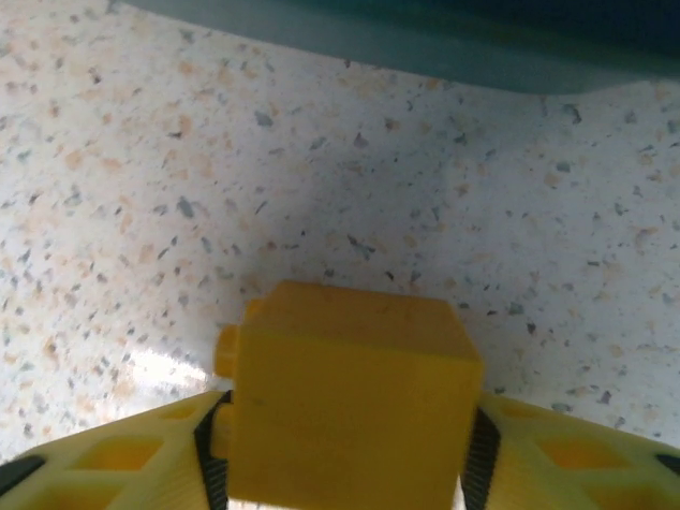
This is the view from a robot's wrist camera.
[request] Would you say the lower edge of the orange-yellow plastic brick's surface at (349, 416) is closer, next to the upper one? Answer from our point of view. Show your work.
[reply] Normal (right, down, forward): [-0.06, 0.13, -0.99]
Result: no
